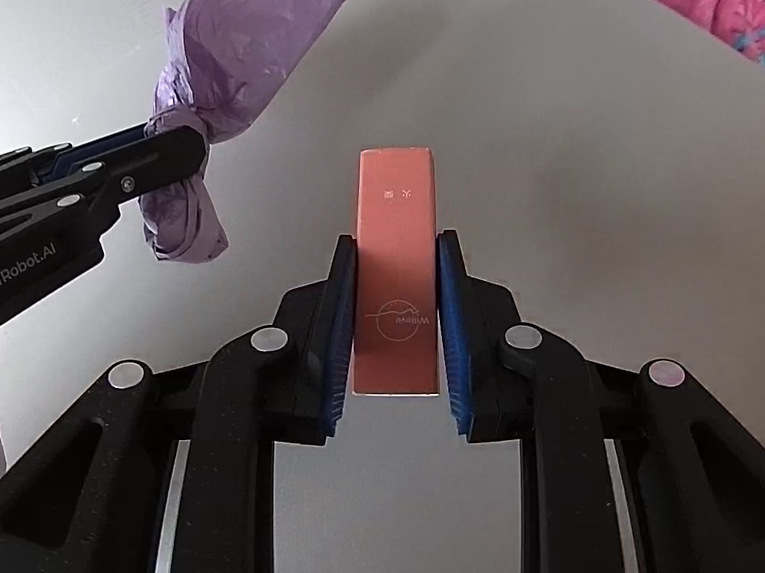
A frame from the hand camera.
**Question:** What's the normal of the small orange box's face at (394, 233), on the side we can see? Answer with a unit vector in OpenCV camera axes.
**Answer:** x=-0.07, y=-0.22, z=-0.97

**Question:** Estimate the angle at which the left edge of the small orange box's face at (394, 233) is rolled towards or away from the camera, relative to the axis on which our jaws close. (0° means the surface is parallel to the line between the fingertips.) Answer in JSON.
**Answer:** {"direction": "away", "degrees": 3}

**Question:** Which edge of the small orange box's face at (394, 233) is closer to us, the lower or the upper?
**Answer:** The lower edge

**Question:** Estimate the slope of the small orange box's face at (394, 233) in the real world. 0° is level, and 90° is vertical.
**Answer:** 11°

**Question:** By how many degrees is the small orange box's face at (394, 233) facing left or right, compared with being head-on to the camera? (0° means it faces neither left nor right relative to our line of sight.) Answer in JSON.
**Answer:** {"direction": "left", "degrees": 3}

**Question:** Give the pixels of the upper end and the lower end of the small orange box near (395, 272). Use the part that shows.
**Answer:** (396, 148) and (395, 395)

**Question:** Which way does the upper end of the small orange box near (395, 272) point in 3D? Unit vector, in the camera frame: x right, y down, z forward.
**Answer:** x=0.02, y=-0.98, z=0.20

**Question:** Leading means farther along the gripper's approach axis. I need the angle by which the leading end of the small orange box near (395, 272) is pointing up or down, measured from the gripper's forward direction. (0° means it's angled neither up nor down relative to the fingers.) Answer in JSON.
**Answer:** {"direction": "up", "degrees": 45}

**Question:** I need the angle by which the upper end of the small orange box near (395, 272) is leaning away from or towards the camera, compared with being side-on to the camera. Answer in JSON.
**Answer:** {"direction": "away", "degrees": 14}

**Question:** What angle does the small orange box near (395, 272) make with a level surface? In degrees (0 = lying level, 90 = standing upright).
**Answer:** 9°

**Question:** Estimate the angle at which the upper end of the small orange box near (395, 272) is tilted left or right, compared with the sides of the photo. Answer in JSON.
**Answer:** {"direction": "none", "degrees": 0}

